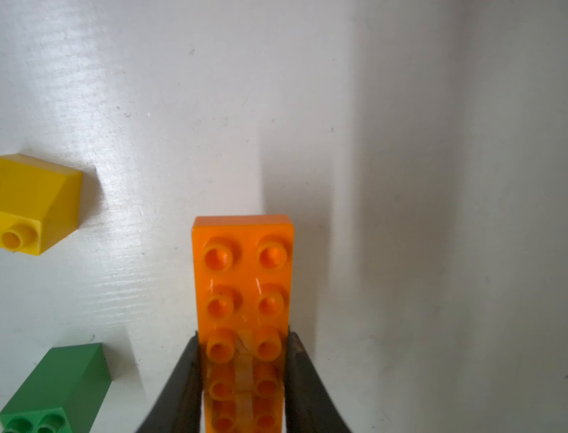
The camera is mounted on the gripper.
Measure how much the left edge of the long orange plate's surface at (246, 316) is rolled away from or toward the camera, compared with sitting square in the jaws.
Toward the camera by 1 degree.
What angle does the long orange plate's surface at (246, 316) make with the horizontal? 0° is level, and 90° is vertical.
7 degrees.
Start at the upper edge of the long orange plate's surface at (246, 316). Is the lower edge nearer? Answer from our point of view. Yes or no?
No.
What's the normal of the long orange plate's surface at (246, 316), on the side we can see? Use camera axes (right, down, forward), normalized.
x=0.20, y=0.26, z=-0.94
